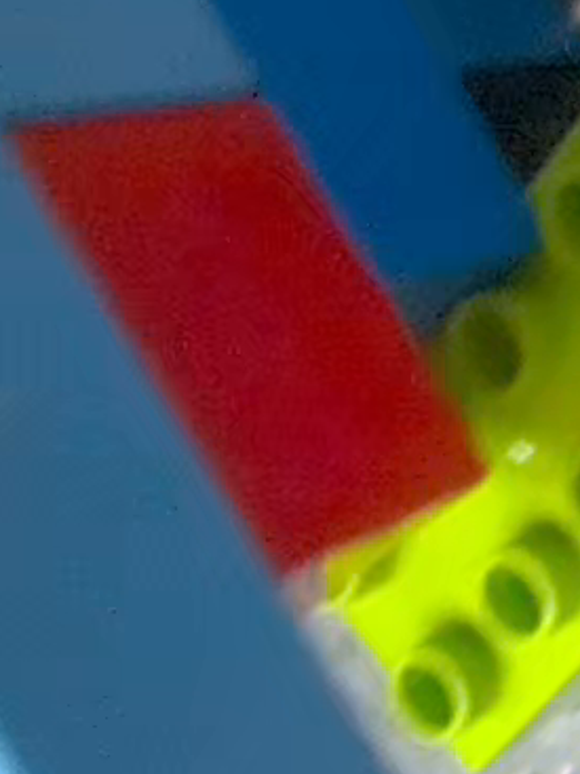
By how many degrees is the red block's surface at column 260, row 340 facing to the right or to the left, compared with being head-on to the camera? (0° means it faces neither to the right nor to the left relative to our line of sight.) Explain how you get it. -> Normal (right, down, forward): [0.49, -0.42, -0.76]
Result: Right by 33°.
